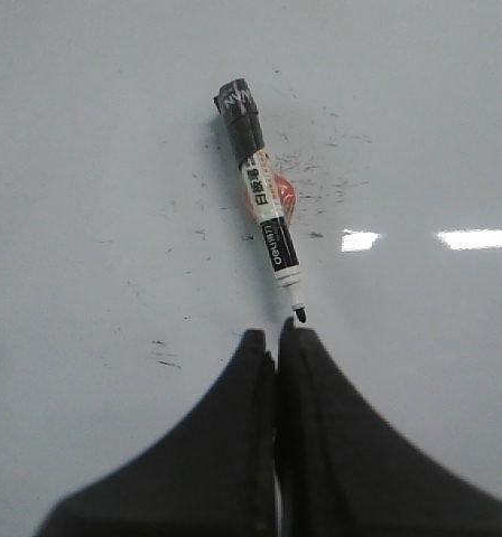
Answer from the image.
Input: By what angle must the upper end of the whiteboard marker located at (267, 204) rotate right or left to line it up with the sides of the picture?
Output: Turn it 17 degrees right.
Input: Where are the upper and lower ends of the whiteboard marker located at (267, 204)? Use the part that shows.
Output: (230, 81) and (303, 322)
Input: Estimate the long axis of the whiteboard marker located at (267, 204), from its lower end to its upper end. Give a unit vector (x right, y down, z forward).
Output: (-0.29, -0.96, 0.02)
